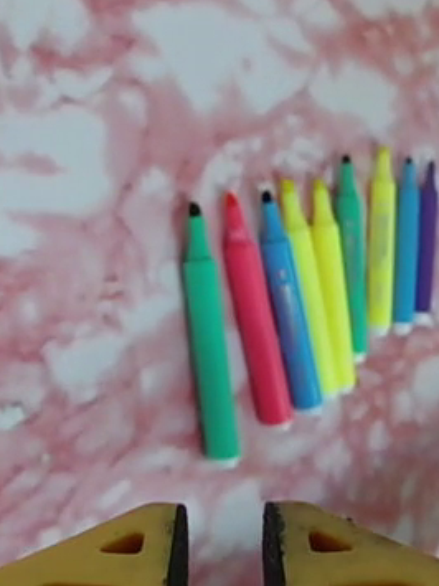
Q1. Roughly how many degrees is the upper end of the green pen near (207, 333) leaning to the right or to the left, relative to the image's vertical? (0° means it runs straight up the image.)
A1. 7° left

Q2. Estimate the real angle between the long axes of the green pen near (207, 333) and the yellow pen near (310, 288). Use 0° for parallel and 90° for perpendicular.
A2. 8°

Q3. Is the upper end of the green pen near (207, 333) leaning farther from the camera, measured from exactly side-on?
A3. no

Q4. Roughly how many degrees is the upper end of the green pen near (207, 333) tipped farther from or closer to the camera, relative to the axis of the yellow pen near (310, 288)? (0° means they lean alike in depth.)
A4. 4° farther

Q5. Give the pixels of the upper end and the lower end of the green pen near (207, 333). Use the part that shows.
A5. (192, 203) and (222, 461)

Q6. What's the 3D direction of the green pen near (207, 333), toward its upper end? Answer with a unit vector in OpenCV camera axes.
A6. x=-0.11, y=-0.99, z=-0.11

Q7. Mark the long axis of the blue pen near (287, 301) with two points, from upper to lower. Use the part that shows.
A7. (264, 192) and (310, 410)

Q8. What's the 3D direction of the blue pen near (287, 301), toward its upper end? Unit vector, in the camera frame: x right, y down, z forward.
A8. x=-0.22, y=-0.96, z=-0.19

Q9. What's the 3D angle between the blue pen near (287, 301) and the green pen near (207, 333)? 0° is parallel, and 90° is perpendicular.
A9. 8°

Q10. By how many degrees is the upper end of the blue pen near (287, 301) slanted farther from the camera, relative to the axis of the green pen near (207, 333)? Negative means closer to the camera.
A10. -5

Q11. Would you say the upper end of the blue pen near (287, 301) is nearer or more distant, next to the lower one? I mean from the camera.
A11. nearer

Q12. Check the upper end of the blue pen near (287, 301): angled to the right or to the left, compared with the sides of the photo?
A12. left

